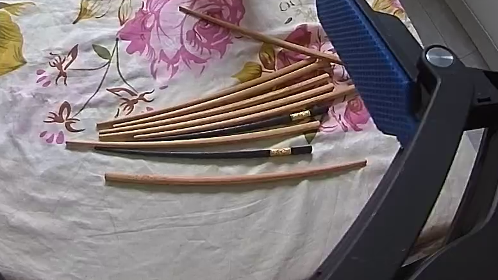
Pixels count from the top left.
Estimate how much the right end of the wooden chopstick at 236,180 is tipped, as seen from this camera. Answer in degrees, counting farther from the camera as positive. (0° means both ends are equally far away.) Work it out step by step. Ends: right 366,162; left 104,175
Axis, left to right (right, down, forward): x=0.98, y=-0.02, z=0.20
Result: 11
